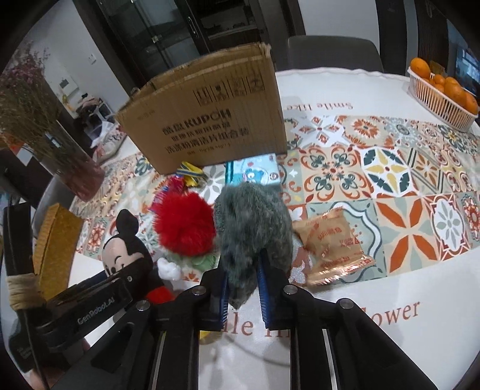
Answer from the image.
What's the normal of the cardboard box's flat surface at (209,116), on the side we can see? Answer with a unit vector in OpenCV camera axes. x=-0.06, y=0.82, z=-0.56
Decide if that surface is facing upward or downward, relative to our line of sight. down
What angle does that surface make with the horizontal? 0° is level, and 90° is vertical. 90°
